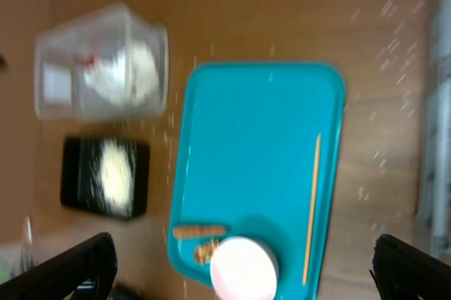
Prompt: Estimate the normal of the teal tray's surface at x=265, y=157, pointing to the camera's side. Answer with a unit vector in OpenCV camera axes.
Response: (-0.52, -0.03, -0.85)

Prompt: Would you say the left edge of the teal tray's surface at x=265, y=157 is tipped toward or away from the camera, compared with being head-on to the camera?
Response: Away.

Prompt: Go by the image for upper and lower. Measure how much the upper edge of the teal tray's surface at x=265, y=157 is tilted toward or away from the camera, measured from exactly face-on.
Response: 0 deg.

